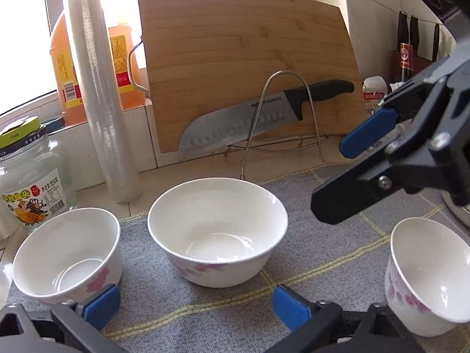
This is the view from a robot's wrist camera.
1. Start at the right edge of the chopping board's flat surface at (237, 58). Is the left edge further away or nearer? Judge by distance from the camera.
nearer
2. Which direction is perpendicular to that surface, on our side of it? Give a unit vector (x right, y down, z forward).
x=0.27, y=0.08, z=-0.96
